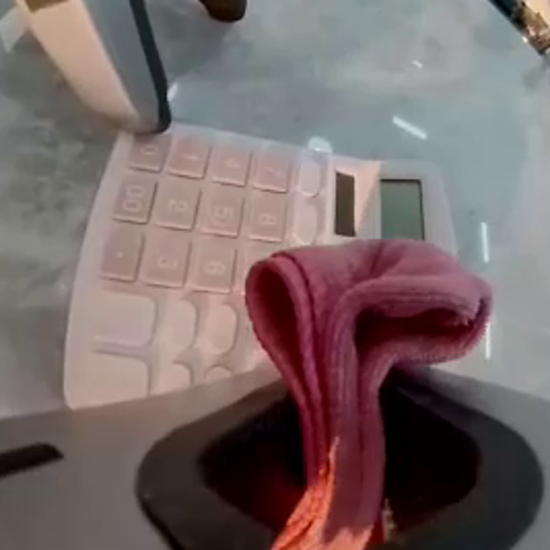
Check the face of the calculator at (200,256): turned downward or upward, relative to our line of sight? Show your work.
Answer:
Normal (right, down, forward): x=0.17, y=-0.13, z=-0.98
Result: upward
